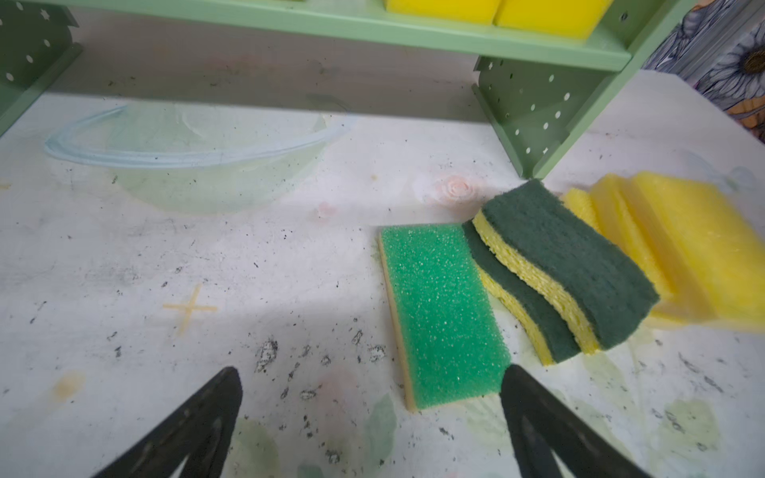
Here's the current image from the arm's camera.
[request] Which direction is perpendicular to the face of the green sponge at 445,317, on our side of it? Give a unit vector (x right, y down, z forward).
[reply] x=0.16, y=-0.52, z=-0.84
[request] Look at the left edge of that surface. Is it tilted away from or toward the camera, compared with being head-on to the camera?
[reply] Toward.
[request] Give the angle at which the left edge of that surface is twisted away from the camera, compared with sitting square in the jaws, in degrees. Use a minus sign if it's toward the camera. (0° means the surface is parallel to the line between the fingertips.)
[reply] -7
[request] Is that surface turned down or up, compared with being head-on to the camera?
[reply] Up.
